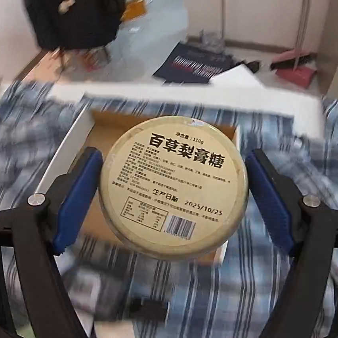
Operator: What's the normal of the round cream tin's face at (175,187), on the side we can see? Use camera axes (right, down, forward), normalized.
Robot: [0.01, -0.31, -0.95]
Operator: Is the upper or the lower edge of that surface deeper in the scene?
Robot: The upper edge
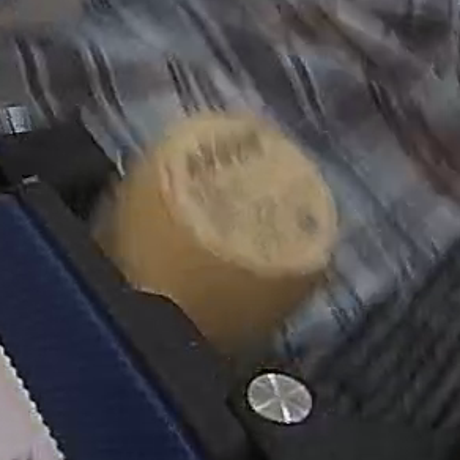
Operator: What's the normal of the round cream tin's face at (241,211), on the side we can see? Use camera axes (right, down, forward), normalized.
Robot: [0.46, -0.62, -0.63]
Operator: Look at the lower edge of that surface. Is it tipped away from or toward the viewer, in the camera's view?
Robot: Toward
